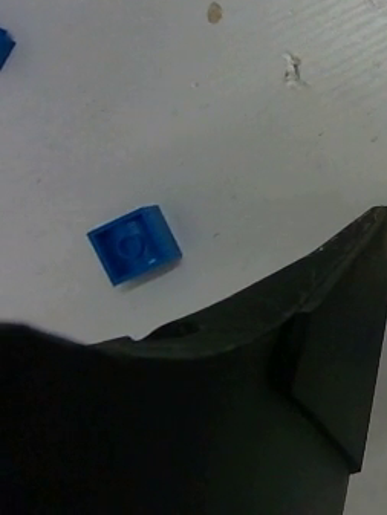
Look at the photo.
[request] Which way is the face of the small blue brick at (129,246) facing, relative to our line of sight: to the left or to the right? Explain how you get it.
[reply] Normal (right, down, forward): (-0.24, 0.05, -0.97)
Result: to the left
